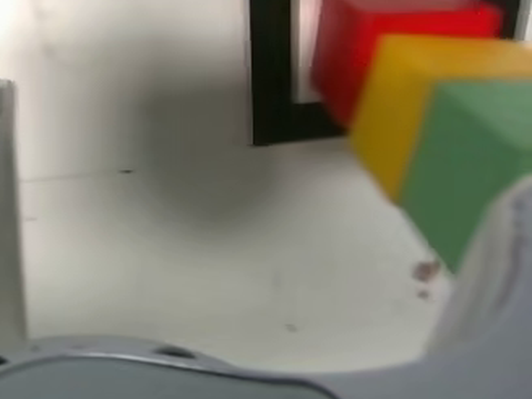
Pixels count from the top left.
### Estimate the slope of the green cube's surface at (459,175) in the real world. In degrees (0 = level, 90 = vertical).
85°

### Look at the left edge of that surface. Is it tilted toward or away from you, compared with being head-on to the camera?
away

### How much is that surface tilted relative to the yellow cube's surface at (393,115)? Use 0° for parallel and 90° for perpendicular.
2°

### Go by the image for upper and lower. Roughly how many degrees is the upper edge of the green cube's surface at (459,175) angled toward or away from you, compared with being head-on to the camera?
toward by 5°

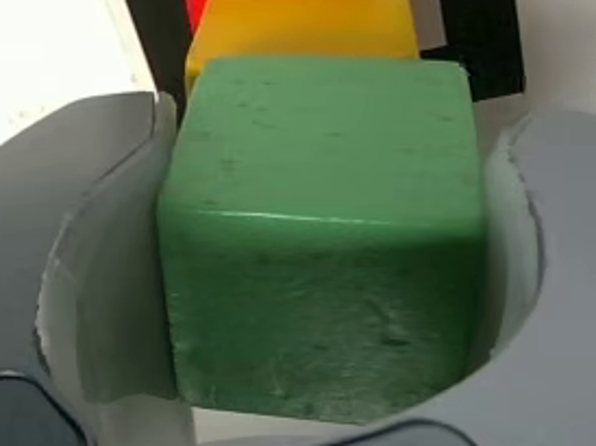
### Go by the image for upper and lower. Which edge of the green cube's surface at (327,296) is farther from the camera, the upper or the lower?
lower

